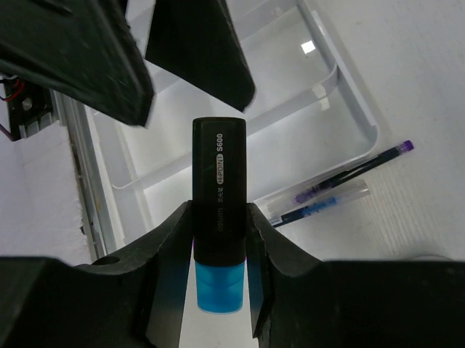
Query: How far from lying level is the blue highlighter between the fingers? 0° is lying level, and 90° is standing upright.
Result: 13 deg
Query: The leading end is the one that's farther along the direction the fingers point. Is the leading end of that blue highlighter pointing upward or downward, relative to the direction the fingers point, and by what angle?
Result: 50 deg upward
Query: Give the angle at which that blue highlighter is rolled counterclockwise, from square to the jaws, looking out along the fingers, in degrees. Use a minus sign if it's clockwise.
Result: 0
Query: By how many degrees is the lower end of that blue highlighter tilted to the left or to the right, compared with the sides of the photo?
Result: 0 deg
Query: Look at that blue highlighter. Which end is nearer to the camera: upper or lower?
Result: The upper end
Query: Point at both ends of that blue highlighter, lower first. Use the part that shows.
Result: [220, 313] and [220, 117]
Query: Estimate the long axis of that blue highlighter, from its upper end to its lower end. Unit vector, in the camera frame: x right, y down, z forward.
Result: (-0.01, 0.99, 0.17)
